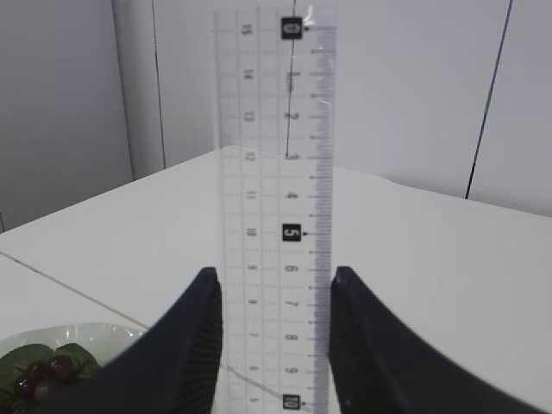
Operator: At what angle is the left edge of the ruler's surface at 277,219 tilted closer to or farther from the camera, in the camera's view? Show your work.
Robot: Normal (right, down, forward): [-0.15, 0.23, -0.96]
Result: Farther by 9°.
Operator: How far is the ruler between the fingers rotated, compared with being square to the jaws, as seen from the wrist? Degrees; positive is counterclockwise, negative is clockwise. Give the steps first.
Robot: Ends: upper 273,6; lower 275,413
Axis, lower to upper (right, down, forward): [0.00, -0.97, -0.23]
Fingers: [-0.02, -0.45, 0.89]
Result: 0
